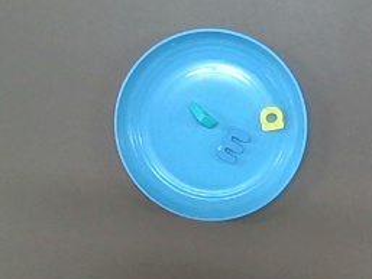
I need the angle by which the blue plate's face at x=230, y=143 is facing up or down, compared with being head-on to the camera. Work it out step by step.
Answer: Normal (right, down, forward): [-0.12, 0.11, -0.99]
Result: 7 degrees down
